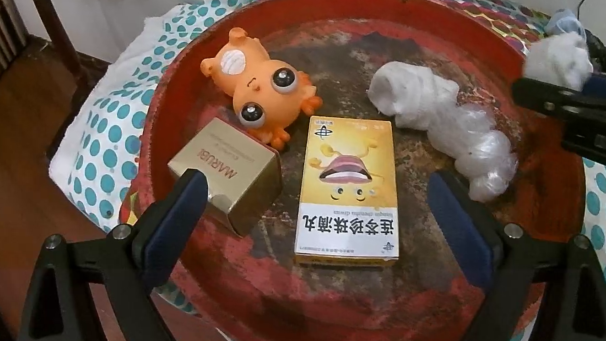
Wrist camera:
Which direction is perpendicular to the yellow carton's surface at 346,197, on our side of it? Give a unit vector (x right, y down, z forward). [-0.01, -0.47, -0.88]
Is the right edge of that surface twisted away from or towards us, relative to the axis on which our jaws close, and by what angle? Away from us by 1°.
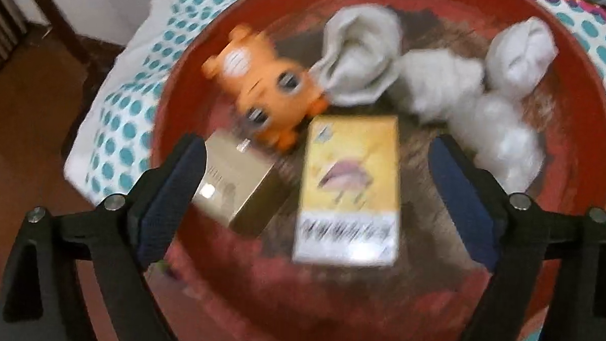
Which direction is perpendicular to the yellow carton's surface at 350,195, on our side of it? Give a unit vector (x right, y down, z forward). [-0.16, -0.37, -0.91]
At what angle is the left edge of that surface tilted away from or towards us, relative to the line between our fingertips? Away from us by 8°.
